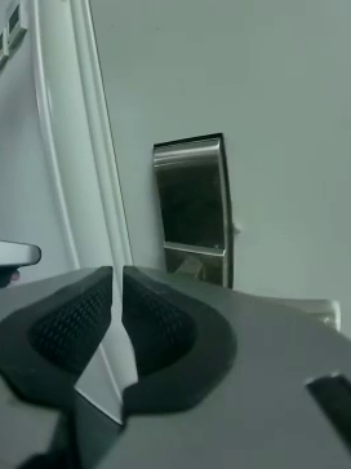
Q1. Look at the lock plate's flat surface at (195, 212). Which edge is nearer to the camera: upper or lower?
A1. Upper.

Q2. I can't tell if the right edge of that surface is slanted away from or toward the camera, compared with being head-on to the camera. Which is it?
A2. Toward.

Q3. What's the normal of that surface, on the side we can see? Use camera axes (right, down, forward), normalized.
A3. (-0.43, 0.36, -0.83)

